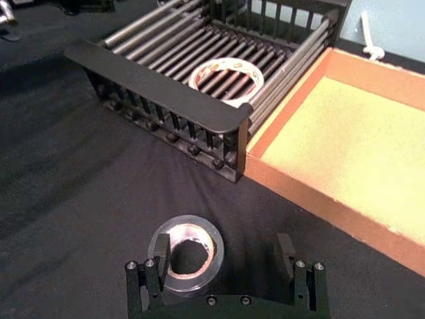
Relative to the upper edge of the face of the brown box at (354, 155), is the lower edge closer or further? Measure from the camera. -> Closer.
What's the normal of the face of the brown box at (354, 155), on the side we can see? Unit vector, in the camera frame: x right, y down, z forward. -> x=-0.07, y=-0.60, z=-0.80
